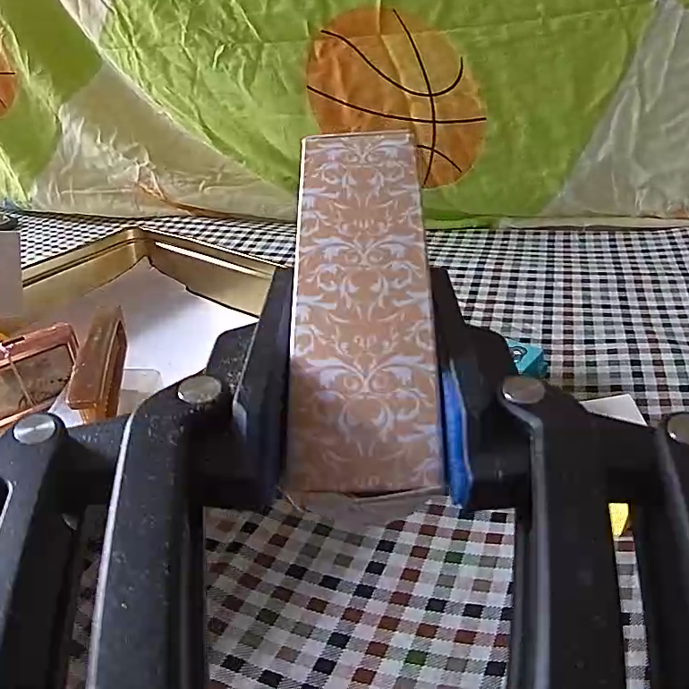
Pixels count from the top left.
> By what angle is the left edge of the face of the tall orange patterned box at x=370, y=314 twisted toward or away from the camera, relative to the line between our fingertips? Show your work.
Normal (right, down, forward): [-0.10, -0.37, -0.92]
Line between the fingertips: [1.00, 0.01, -0.02]
Result: 5 degrees away from the camera.
